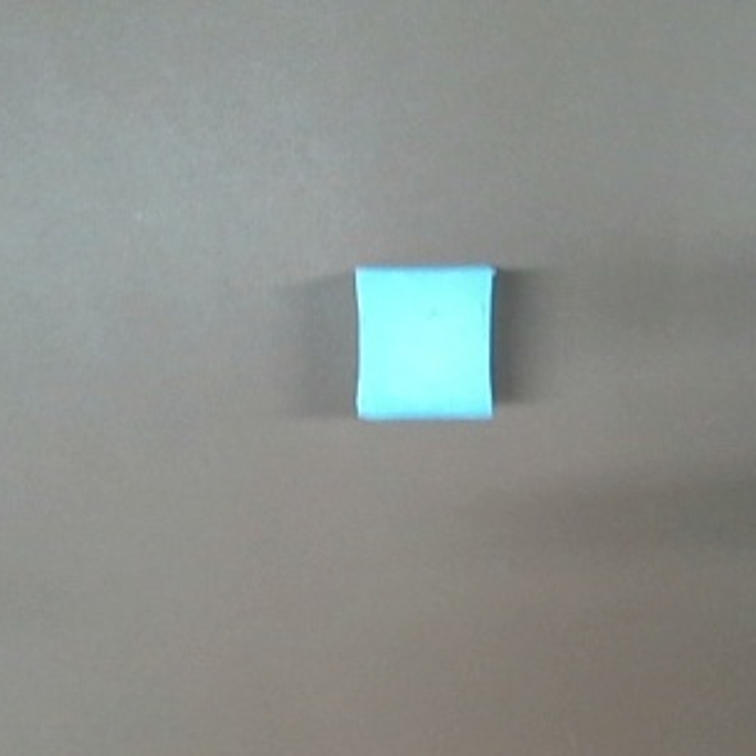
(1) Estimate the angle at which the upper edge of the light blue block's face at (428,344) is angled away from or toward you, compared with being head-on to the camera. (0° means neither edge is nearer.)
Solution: toward by 5°
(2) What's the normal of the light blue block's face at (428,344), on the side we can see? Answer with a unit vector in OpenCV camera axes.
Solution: [-0.02, 0.11, -0.99]
